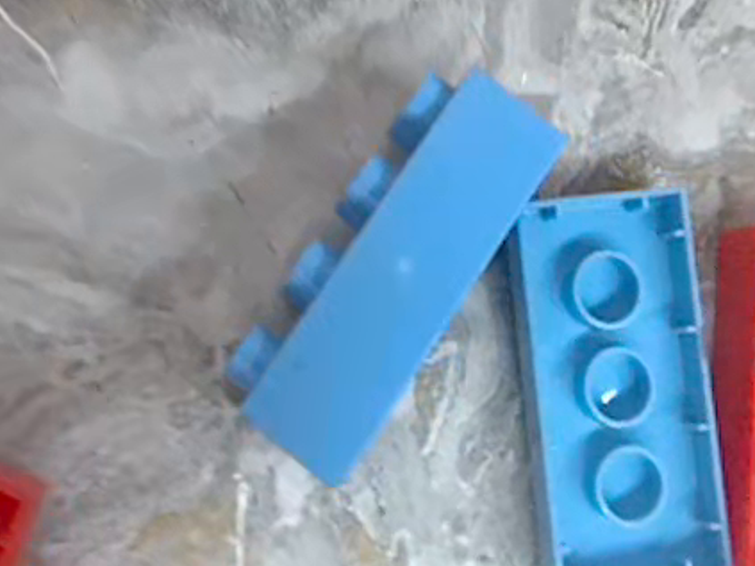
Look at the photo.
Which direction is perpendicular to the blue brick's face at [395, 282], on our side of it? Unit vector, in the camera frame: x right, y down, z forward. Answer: [0.16, -0.02, -0.99]
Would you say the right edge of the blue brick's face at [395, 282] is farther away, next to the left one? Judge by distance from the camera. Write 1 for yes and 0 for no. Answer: 1
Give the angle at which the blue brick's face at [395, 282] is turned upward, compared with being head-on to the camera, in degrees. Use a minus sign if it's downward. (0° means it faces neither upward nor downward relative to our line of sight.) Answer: 1
